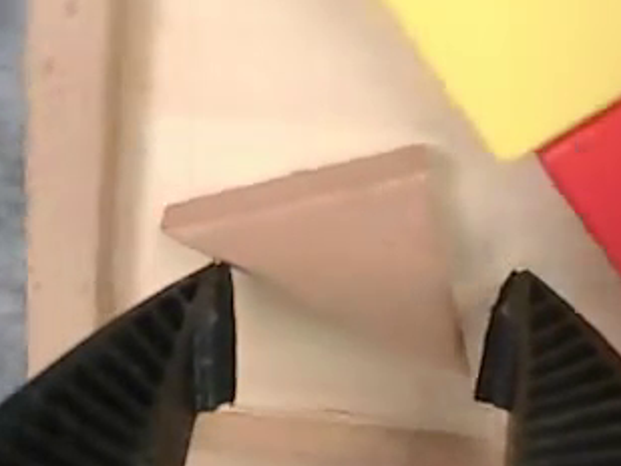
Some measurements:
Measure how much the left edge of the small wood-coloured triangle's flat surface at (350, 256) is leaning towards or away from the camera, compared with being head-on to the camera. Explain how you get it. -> Normal (right, down, forward): (-0.09, 0.67, -0.74)
Result: away from the camera by 4°
